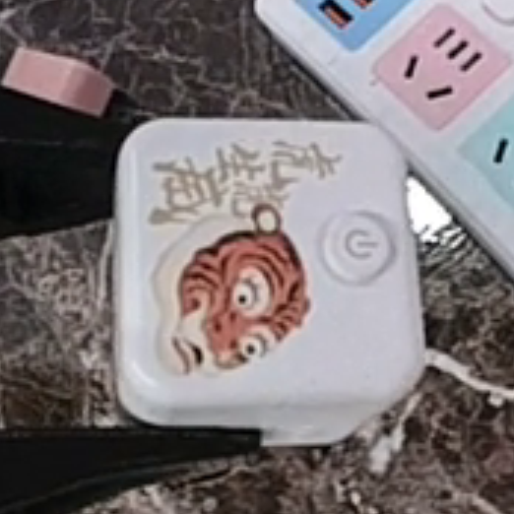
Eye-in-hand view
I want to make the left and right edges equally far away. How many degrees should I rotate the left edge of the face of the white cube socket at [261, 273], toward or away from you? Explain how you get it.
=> Normal (right, down, forward): (0.13, -0.32, -0.94)
Result: Turn it away from me by 8°
